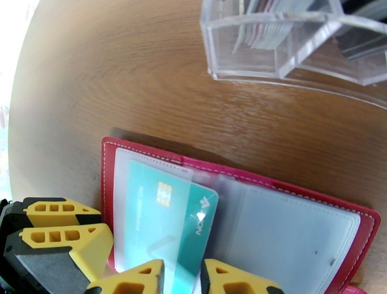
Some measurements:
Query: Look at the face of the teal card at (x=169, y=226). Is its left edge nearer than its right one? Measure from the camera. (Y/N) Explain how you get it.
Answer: Normal (right, down, forward): [-0.49, -0.02, -0.87]
Result: N
